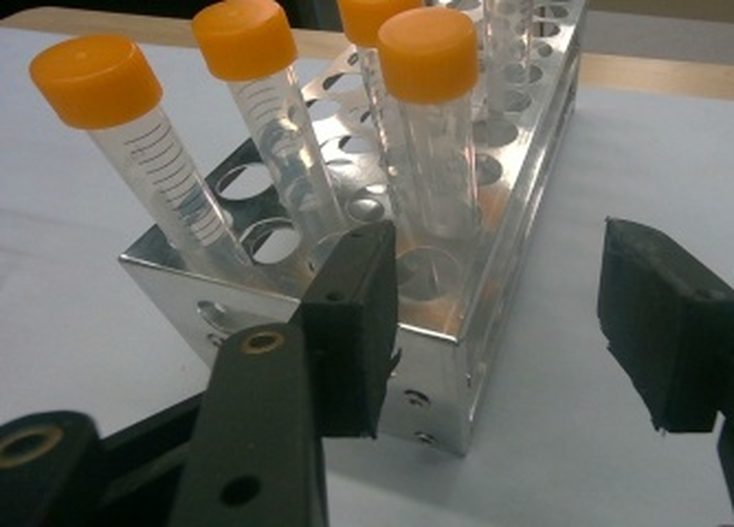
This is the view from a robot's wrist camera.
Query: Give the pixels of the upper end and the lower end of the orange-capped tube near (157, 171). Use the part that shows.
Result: (68, 40) and (227, 277)
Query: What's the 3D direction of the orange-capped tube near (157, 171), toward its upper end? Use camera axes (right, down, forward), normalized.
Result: (-0.15, -0.61, -0.78)
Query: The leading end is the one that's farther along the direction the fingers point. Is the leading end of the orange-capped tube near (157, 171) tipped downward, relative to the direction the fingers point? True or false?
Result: true
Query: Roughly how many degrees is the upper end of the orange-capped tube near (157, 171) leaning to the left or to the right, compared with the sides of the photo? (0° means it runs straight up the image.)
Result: to the left by 34°
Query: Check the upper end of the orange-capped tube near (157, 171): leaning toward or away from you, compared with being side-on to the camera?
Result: toward me
